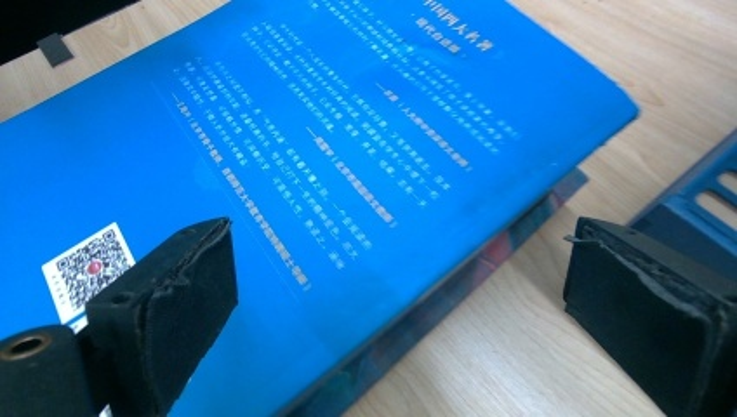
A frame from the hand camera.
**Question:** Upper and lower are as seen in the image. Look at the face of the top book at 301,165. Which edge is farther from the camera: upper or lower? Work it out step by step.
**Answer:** Normal (right, down, forward): [-0.06, -0.42, -0.91]
Result: The upper edge

